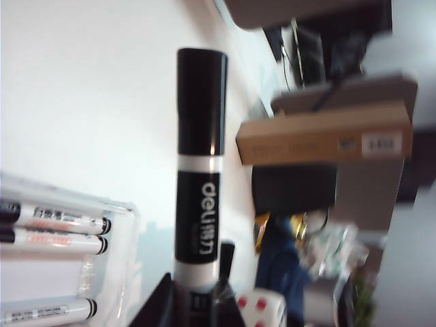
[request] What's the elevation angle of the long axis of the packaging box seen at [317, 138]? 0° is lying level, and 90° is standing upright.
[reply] 89 degrees
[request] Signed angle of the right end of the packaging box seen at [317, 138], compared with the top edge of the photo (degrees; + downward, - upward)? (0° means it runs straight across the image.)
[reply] -7
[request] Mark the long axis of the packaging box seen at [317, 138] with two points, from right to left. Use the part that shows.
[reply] [411, 127] and [237, 147]
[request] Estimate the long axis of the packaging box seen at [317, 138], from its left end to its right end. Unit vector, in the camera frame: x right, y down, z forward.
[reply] [0.90, -0.09, -0.42]
